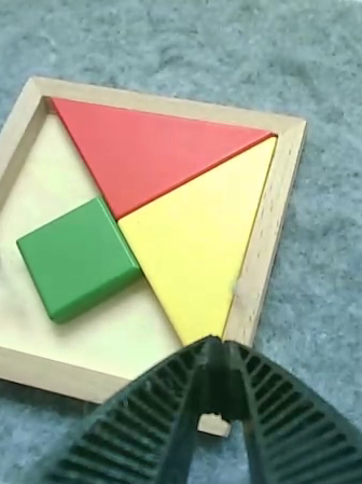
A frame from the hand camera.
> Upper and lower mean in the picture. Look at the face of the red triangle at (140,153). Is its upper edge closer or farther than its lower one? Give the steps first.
Normal (right, down, forward): x=-0.21, y=-0.43, z=-0.88
Result: farther
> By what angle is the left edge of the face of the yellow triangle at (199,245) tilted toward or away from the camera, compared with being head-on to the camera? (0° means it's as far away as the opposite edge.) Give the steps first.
Normal (right, down, forward): x=-0.20, y=-0.41, z=-0.89
Result: away by 10°
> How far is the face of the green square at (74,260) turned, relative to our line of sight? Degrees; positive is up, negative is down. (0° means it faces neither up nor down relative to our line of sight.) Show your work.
Normal (right, down, forward): x=-0.22, y=-0.41, z=-0.89
Result: 24
